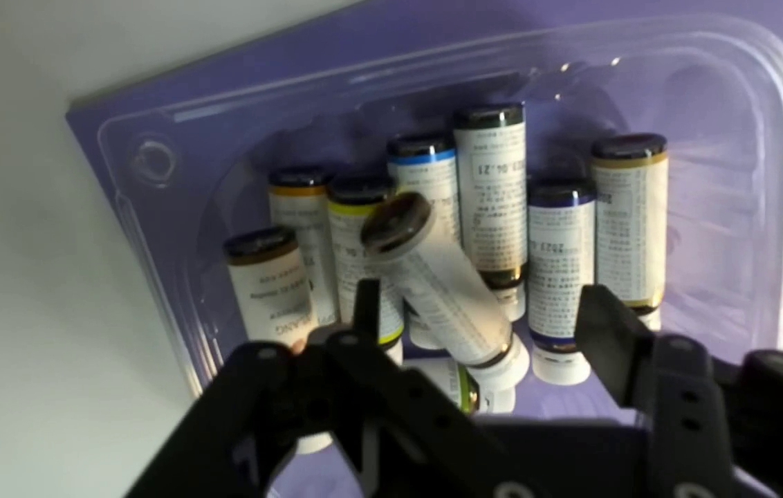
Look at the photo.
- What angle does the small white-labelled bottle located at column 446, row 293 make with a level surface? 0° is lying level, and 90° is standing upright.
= 9°
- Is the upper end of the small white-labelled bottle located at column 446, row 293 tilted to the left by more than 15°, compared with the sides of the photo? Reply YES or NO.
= YES
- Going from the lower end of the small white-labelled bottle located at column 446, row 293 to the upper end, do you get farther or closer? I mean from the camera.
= closer
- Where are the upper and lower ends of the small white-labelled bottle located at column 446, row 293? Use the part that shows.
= column 379, row 205 and column 516, row 385
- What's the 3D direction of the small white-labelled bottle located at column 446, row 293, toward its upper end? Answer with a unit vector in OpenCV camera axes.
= x=-0.56, y=-0.72, z=-0.41
